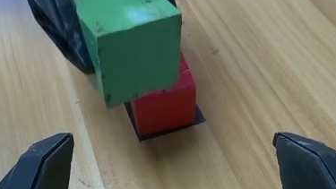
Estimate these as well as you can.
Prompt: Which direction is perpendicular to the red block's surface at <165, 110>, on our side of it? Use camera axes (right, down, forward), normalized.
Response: x=0.26, y=0.70, z=-0.67

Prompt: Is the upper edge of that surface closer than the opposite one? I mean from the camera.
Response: yes

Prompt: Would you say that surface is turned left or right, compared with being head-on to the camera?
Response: right

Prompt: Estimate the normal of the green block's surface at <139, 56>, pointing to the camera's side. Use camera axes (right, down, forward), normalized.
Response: x=0.43, y=0.57, z=-0.70

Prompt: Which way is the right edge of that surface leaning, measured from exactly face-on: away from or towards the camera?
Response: away from the camera

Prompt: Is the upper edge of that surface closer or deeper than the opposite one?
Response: closer

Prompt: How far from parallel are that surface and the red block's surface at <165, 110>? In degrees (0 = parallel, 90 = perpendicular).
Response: 12°

